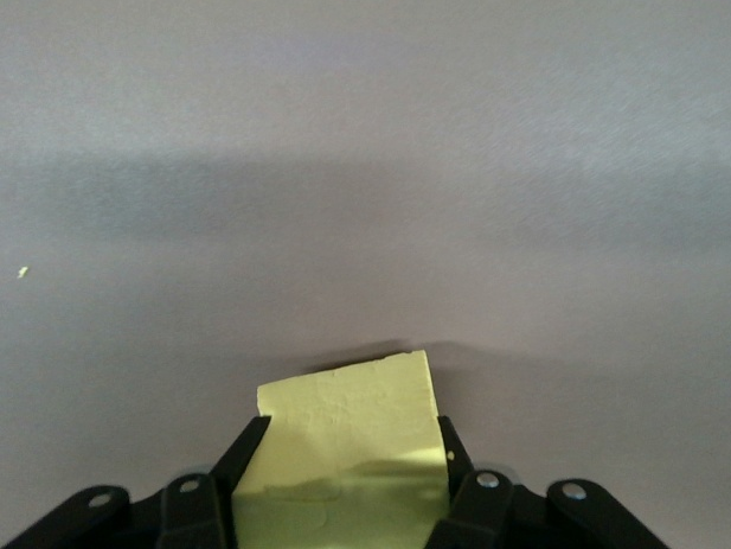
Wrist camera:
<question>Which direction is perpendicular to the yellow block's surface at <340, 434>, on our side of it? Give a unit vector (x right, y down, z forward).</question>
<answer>[-0.16, -0.91, -0.38]</answer>
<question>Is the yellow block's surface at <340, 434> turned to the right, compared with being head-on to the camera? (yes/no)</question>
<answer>no</answer>
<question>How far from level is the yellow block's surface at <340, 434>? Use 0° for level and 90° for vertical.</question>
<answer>79°</answer>
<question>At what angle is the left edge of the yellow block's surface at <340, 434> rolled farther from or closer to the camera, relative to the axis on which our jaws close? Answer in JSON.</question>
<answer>{"direction": "farther", "degrees": 8}</answer>
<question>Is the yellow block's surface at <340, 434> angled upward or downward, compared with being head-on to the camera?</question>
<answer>up</answer>
